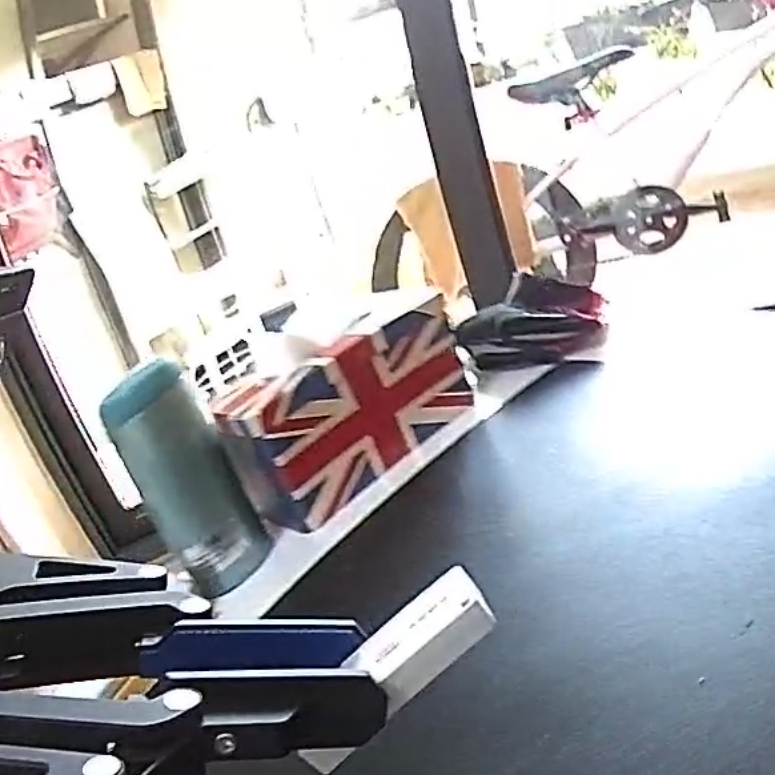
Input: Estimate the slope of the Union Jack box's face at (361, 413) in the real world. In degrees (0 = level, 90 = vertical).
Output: 90 degrees
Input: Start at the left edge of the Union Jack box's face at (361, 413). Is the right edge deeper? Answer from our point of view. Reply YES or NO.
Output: YES
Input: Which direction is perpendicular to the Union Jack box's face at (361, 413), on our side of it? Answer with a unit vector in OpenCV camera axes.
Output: x=0.52, y=0.07, z=-0.85
